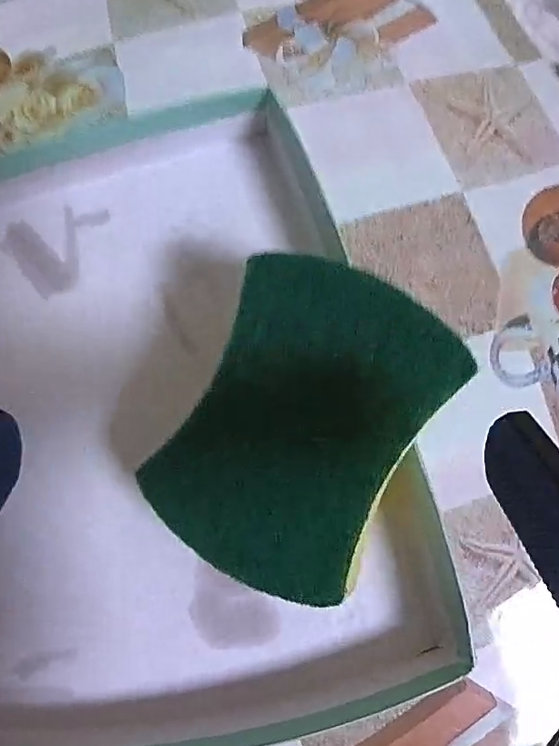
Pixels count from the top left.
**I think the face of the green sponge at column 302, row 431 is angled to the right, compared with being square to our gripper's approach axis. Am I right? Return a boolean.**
false

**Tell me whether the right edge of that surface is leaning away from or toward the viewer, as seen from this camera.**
toward

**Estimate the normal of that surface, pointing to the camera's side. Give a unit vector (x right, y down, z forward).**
x=-0.33, y=-0.10, z=-0.94

